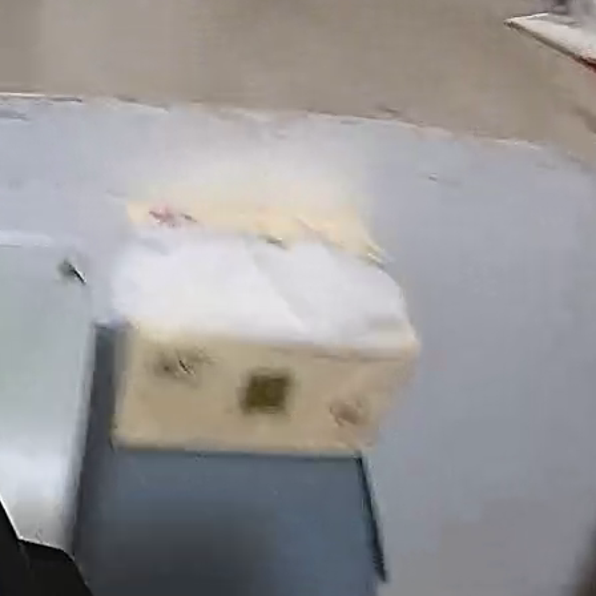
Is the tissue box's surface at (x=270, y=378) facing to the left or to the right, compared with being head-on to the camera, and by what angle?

12° to the right

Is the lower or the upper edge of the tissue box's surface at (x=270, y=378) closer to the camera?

the upper edge

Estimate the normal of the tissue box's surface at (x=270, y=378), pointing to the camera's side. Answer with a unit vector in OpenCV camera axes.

(0.18, 0.65, -0.74)

